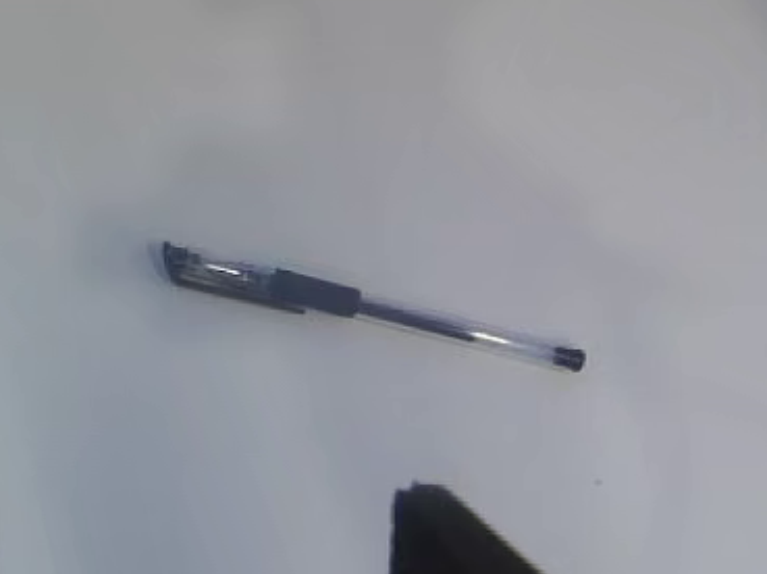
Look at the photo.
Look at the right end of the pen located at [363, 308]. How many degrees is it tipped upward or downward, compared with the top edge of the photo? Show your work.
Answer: Ends: right [586, 359]; left [159, 261]
Result: downward by 13 deg
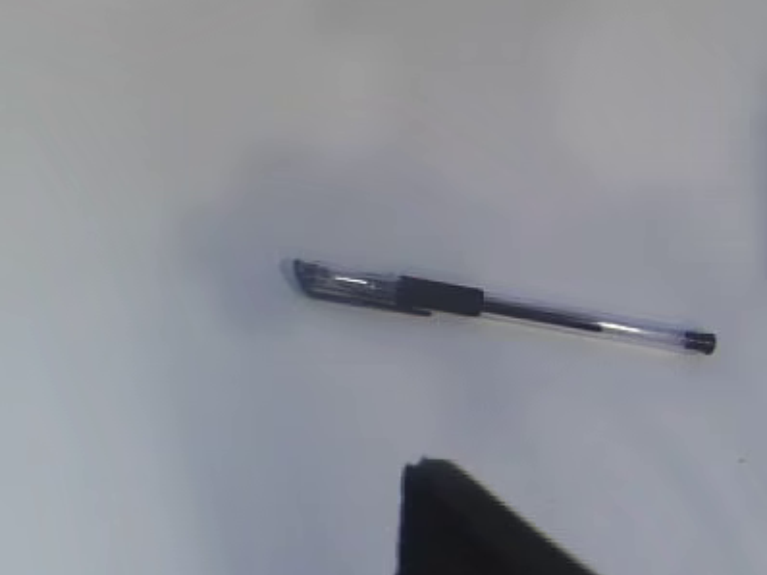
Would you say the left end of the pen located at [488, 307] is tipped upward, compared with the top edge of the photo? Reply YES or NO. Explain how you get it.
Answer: Ends: left [291, 277]; right [716, 342]
Result: YES
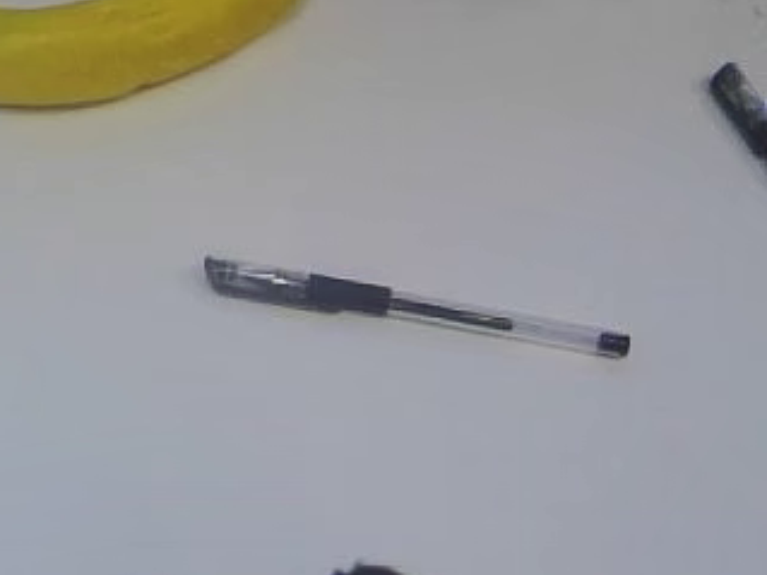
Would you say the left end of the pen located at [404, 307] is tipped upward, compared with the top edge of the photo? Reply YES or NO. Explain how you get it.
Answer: Ends: left [202, 273]; right [630, 344]
Result: YES
